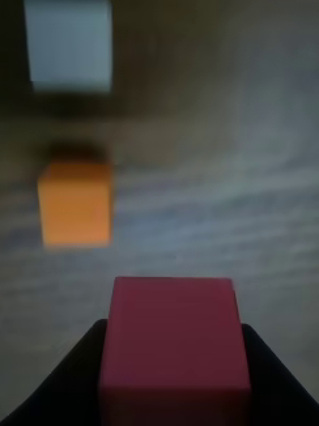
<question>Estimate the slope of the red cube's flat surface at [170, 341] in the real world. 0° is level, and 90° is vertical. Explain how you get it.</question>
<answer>Normal (right, down, forward): [0.03, -0.80, -0.60]
Up: [0.08, 0.42, -0.90]
Result: 78°</answer>
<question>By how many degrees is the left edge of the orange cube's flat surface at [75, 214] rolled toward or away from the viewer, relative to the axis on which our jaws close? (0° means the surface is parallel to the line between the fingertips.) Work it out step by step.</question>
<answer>Normal (right, down, forward): [0.05, 0.41, -0.91]
Line between the fingertips: [1.00, 0.02, -0.08]
Result: 8° toward</answer>
